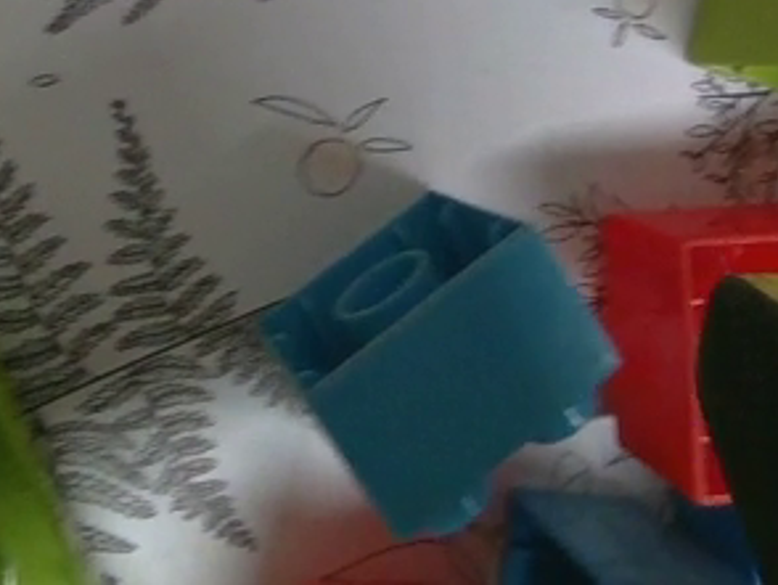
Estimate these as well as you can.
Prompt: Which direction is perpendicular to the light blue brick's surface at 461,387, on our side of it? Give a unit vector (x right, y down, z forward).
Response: (0.10, 0.21, -0.97)

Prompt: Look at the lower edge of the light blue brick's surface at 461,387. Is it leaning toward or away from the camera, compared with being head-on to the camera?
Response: Away

